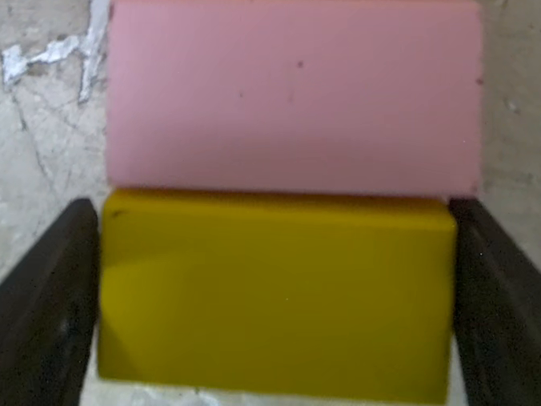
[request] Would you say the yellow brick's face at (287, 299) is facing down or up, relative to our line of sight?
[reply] down
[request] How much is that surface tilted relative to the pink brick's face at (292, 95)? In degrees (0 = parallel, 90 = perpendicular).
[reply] 3 degrees
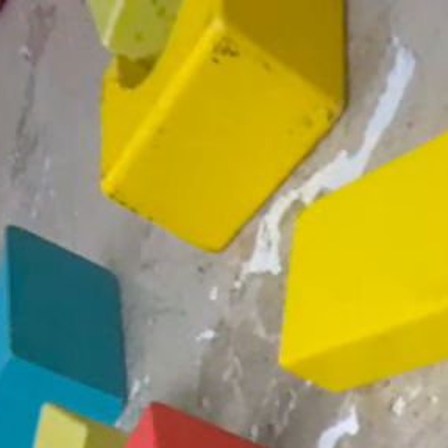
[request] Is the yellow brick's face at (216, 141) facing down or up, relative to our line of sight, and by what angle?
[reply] 50 degrees down
